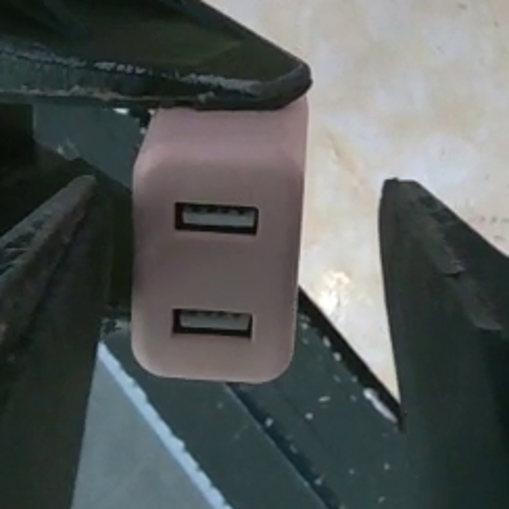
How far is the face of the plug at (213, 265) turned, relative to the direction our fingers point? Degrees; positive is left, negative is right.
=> -2
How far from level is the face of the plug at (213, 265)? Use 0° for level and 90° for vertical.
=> 36°.
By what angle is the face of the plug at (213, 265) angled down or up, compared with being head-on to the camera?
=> Down by 28°.
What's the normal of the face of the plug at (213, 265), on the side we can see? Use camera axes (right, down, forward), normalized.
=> (0.02, 0.45, -0.89)
